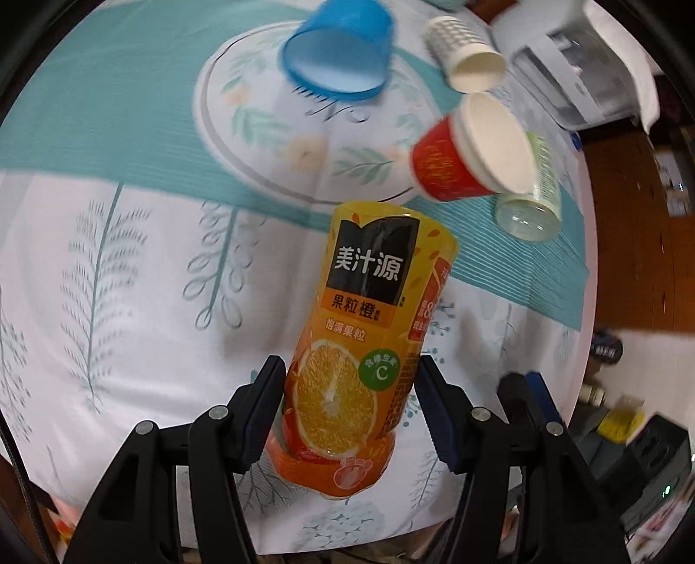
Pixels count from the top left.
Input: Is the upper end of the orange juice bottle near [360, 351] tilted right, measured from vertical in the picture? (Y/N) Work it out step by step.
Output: Ends: upper [396, 206]; lower [318, 493]
Result: Y
